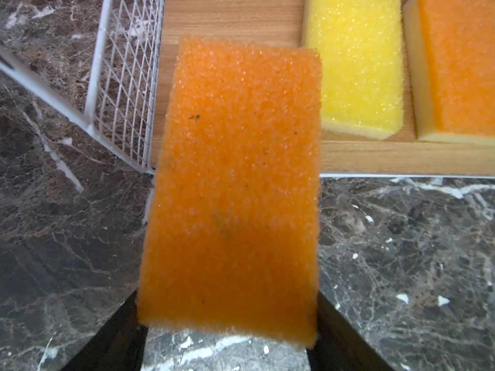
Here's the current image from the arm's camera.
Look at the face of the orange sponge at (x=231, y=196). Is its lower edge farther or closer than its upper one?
closer
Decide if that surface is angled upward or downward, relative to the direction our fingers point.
upward
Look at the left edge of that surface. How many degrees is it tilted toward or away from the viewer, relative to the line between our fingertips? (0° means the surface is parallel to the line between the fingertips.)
0°
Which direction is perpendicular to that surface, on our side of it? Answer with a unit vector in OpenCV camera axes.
x=0.11, y=-0.21, z=-0.97
